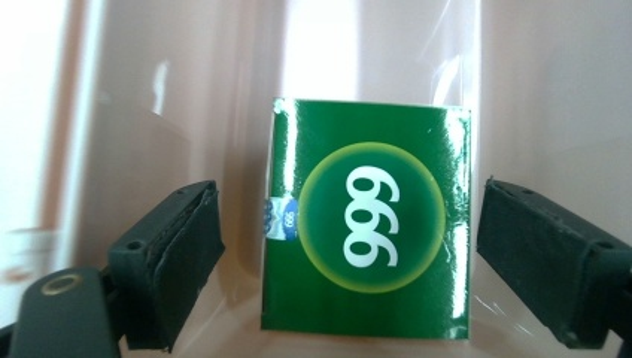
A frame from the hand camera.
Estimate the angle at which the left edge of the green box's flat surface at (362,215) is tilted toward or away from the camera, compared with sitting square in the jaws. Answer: Away by 1°
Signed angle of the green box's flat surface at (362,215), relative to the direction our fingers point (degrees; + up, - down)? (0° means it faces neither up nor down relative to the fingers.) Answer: 24
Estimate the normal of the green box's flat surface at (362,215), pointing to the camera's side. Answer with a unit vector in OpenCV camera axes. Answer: (-0.03, -0.10, -1.00)
